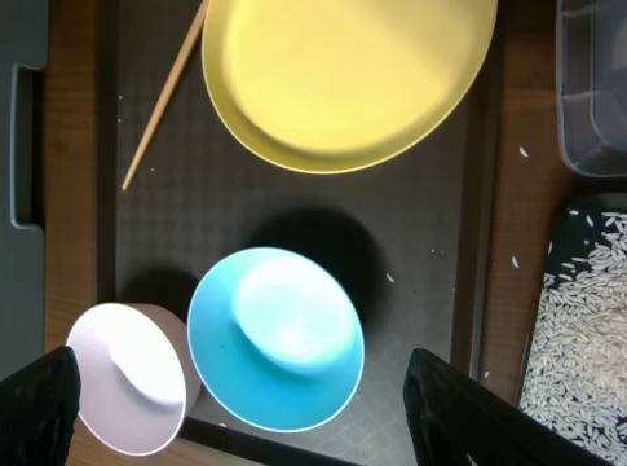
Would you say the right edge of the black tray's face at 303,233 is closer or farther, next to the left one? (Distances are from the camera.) closer
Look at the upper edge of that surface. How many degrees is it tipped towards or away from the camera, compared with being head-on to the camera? towards by 4 deg
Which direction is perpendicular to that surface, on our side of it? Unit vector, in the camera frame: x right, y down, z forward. [-0.25, 0.07, -0.97]
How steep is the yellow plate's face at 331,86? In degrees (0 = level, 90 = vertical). 0 deg
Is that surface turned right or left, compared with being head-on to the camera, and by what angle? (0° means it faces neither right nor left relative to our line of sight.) left by 13 deg
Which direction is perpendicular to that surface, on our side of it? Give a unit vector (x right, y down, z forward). [-0.25, 0.07, -0.97]
